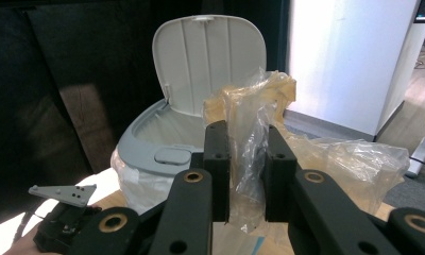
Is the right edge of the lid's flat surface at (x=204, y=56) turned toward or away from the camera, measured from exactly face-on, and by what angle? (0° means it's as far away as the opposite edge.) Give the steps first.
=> Normal (right, down, forward): (-0.28, 0.52, -0.81)
Result: 19 degrees toward.
